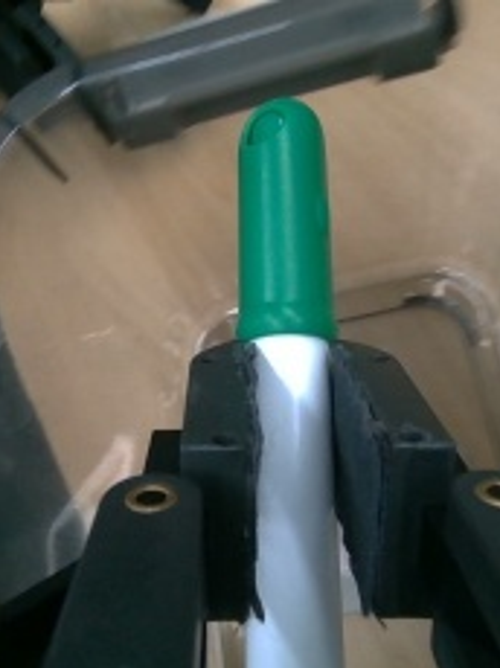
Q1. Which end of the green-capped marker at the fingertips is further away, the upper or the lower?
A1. The upper end

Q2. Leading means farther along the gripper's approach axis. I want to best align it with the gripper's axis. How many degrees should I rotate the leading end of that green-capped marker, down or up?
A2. Turn it 59 deg down

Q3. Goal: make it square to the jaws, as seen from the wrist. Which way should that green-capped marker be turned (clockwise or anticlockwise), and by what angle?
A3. Turn it 2 deg anticlockwise

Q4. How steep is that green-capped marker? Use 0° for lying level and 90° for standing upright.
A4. 4 deg

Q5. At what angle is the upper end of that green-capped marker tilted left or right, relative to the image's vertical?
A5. 1 deg right

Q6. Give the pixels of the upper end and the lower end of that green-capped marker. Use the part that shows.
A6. (287,99) and (283,338)

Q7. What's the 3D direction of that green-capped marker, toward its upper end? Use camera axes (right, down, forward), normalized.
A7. x=0.03, y=-0.97, z=0.25

